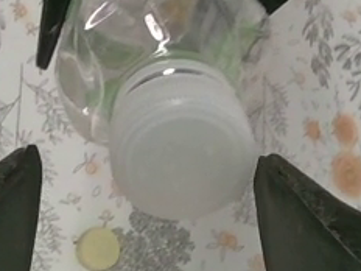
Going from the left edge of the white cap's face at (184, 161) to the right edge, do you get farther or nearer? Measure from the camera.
Farther
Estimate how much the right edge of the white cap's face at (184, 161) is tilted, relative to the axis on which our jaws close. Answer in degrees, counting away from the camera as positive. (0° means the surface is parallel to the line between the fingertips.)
6
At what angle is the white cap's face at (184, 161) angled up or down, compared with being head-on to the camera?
33 degrees down
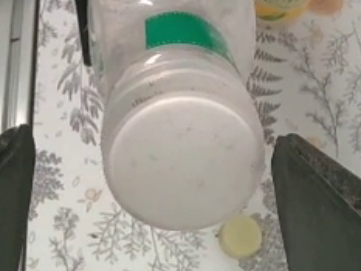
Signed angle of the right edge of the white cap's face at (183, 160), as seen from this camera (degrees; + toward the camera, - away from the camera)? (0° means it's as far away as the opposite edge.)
-5
